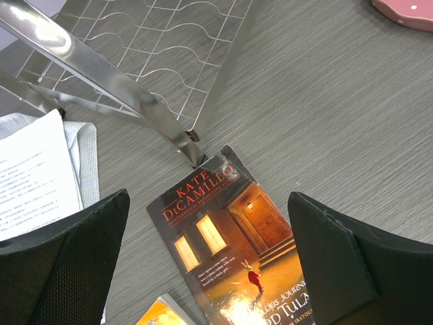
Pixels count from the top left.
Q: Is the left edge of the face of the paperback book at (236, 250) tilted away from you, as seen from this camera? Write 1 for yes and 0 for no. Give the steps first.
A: Normal (right, down, forward): x=-0.28, y=-0.28, z=-0.92
Result: 1
